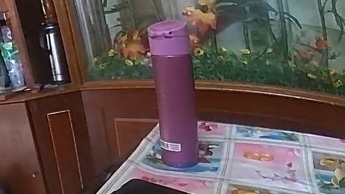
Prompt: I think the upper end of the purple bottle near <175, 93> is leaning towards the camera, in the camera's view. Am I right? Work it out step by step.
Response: Ends: upper <165, 20>; lower <179, 167>
Axis, lower to upper (right, down, forward): [-0.06, -0.98, -0.19]
Result: Yep

